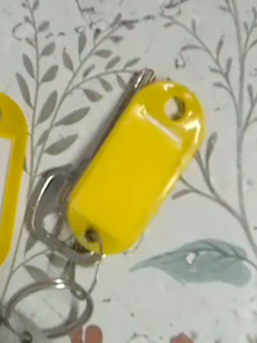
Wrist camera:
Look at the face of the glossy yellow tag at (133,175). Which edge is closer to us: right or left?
The left edge
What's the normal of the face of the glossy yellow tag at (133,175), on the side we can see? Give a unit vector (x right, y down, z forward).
x=0.22, y=0.02, z=-0.98
